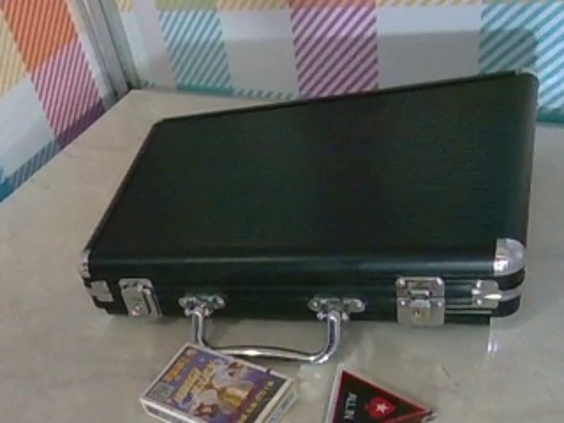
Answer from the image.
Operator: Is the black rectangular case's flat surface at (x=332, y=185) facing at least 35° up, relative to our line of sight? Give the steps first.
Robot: Normal (right, down, forward): x=-0.17, y=-0.78, z=-0.60
Result: Yes
